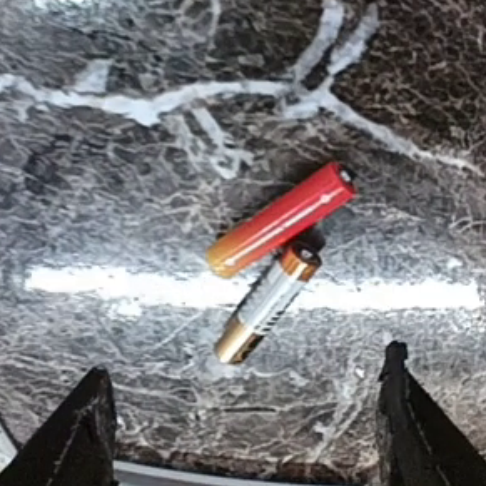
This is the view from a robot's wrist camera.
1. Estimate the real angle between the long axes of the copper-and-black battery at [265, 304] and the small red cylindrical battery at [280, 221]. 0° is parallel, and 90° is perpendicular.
20°
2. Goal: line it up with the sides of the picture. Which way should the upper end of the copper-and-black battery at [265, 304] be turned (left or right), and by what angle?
Turn it 38° left
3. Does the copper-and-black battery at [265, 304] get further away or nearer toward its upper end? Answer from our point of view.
Nearer
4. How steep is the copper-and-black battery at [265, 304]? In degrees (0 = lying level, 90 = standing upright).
2°
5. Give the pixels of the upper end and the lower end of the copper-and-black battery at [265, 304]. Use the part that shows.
[309, 246] and [220, 360]
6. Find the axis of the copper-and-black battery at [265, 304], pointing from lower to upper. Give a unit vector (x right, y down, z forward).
x=0.51, y=-0.73, z=-0.45
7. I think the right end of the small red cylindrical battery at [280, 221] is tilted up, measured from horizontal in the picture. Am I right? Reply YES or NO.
YES
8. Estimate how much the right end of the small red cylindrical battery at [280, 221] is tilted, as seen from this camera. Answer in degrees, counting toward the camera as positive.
22
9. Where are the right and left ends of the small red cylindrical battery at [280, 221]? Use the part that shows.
[350, 175] and [210, 267]
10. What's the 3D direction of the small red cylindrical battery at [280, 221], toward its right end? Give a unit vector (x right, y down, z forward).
x=0.75, y=-0.49, z=-0.44
